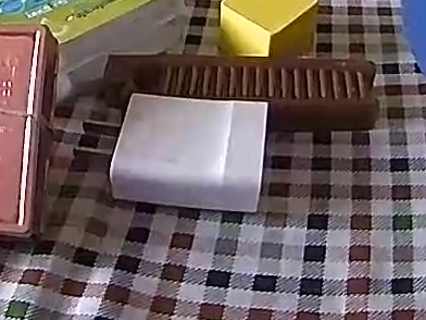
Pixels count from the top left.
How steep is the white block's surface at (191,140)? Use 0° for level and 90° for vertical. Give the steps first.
Normal (right, down, forward): (-0.01, -0.58, -0.81)
Up: (0.03, -0.59, -0.80)
Result: 3°

